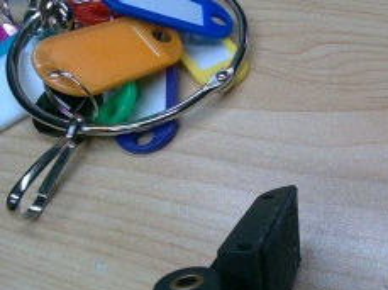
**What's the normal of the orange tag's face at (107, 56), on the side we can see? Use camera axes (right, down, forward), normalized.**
(0.20, -0.42, -0.89)

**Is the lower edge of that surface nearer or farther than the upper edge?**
Nearer

